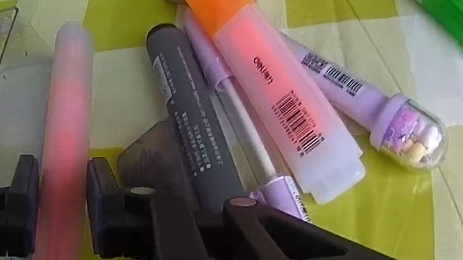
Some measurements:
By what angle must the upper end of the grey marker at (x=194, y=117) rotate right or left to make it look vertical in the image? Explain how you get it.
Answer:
Ends: upper (x=160, y=25); lower (x=224, y=209)
Result: Turn it 19 deg right.
